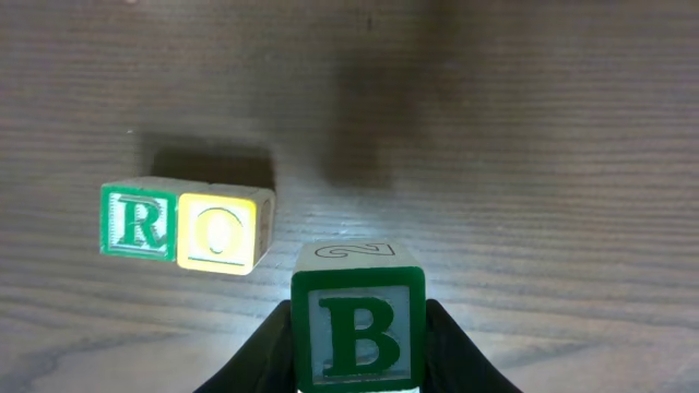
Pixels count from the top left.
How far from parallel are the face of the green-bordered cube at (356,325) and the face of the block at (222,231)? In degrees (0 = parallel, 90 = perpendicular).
7 degrees
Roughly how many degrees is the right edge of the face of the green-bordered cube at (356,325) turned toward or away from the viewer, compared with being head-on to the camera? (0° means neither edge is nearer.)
5 degrees away
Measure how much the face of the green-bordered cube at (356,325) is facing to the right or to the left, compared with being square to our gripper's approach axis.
5 degrees right
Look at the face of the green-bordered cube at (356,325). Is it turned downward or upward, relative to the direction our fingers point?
up
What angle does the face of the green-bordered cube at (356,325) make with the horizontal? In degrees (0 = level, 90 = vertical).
8 degrees
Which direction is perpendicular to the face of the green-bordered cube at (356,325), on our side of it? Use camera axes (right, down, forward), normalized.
[0.07, 0.06, -1.00]
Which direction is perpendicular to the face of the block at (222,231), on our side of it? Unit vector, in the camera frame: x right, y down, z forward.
[-0.02, 0.15, -0.99]
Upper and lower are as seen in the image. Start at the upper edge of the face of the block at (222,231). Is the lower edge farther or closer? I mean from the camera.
farther
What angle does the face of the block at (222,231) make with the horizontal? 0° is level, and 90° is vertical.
1 degree
